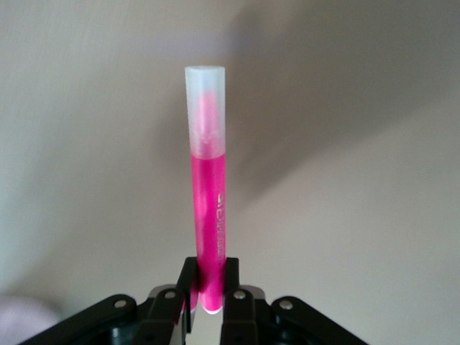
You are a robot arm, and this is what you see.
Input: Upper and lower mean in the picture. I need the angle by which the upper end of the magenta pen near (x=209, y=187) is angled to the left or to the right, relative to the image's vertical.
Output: left by 1°
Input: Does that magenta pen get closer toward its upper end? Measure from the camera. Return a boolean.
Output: true
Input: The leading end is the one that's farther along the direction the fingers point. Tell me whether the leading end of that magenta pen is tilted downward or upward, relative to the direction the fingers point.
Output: down
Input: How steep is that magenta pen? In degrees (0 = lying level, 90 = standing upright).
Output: 16°
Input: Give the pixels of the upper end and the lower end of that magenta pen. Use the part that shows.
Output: (x=207, y=66) and (x=211, y=313)
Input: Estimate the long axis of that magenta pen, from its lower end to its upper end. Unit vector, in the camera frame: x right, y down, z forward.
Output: x=0.01, y=-0.92, z=-0.39
